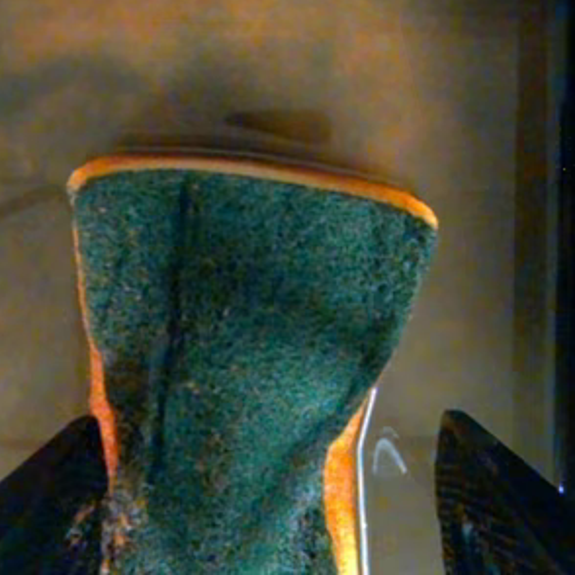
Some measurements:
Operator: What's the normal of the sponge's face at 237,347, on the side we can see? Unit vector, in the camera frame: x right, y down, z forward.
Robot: (0.05, 0.17, -0.98)
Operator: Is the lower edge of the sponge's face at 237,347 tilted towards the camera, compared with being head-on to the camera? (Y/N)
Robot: N
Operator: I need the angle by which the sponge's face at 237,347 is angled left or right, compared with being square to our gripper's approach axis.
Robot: 2 degrees right.
